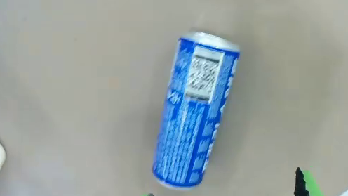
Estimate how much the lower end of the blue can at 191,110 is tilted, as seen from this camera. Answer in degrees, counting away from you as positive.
18
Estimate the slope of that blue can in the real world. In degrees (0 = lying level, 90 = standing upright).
1°.
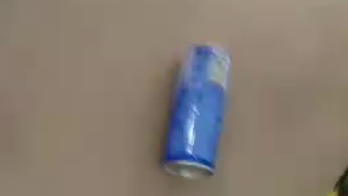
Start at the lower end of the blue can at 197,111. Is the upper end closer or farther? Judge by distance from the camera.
Farther.
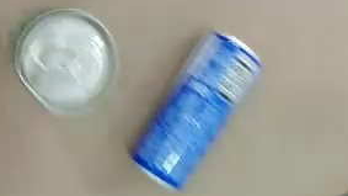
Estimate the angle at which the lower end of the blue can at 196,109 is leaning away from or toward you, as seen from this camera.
Toward me by 5°.
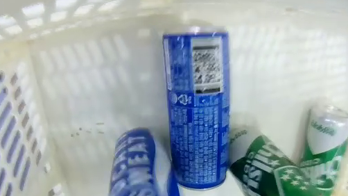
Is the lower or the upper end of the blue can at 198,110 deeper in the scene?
The lower end.
